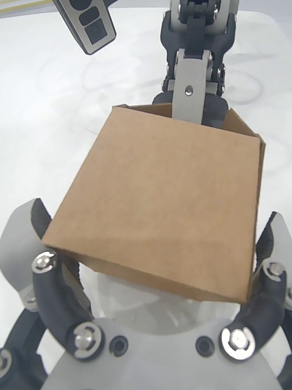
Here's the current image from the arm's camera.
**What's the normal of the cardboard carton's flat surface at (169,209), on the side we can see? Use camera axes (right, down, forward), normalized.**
x=-0.04, y=-0.46, z=-0.89

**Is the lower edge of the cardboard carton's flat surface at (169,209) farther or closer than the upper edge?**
Closer.

